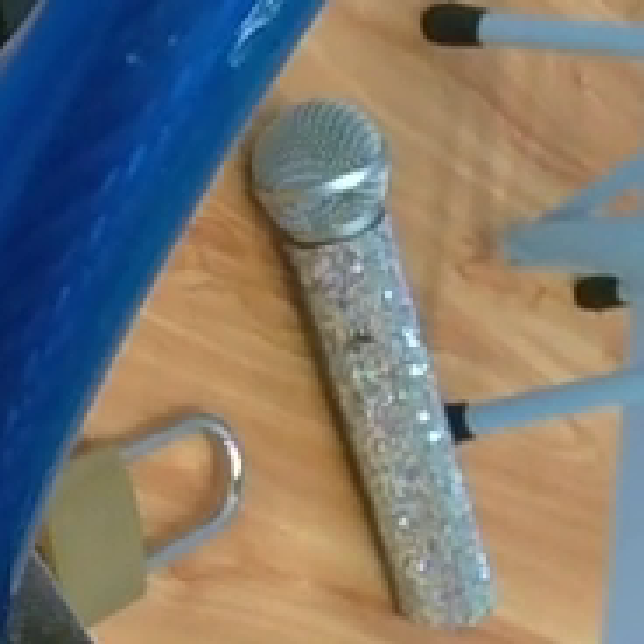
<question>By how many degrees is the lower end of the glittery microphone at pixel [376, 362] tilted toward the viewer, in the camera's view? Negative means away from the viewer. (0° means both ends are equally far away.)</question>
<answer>-28</answer>
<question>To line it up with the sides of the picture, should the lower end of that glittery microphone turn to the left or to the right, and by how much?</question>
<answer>Turn it left by 17 degrees.</answer>
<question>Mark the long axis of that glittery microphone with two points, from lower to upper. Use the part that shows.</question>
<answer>[457, 627] and [297, 103]</answer>
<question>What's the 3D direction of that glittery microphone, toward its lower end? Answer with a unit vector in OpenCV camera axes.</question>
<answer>x=0.27, y=0.86, z=0.42</answer>
